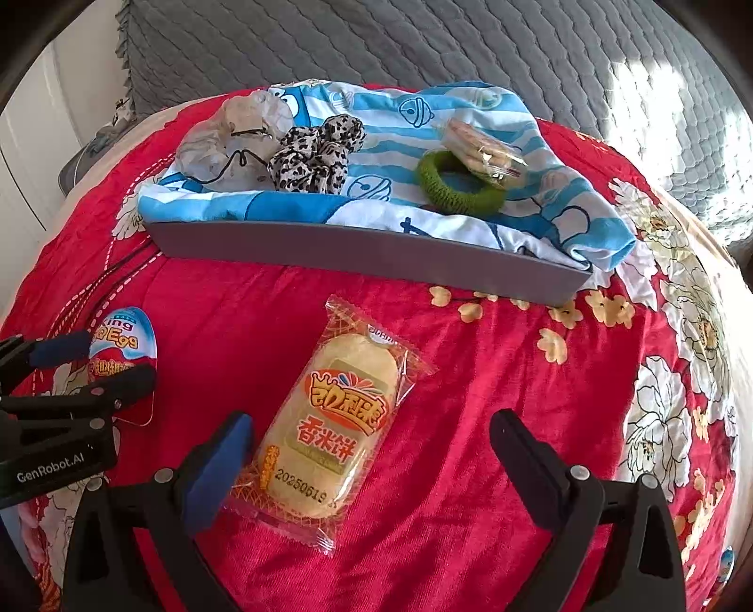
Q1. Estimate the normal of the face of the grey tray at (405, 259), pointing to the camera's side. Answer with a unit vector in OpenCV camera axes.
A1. (-0.16, 0.80, -0.57)

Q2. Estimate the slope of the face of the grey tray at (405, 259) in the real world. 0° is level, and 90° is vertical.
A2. 87 degrees.

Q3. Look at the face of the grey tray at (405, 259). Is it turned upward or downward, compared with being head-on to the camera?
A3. Down.

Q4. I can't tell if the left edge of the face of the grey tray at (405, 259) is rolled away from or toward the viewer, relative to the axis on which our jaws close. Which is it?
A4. Away.

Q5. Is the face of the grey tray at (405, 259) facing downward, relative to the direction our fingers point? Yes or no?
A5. Yes.

